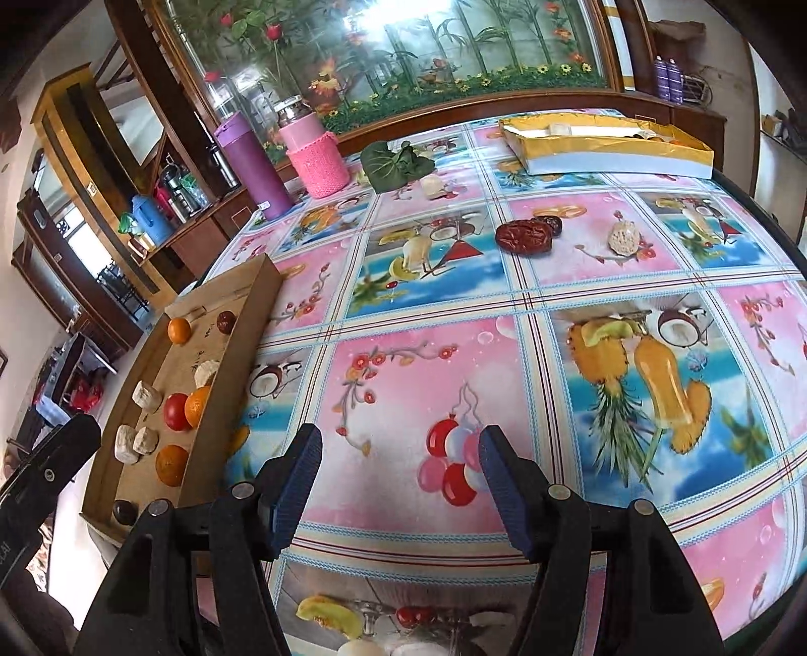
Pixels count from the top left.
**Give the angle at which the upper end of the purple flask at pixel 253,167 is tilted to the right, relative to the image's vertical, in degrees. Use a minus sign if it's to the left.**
-30

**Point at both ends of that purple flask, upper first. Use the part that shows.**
226,119 and 281,214

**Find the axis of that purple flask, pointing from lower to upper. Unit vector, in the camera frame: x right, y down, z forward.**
(-0.32, -0.67, -0.67)

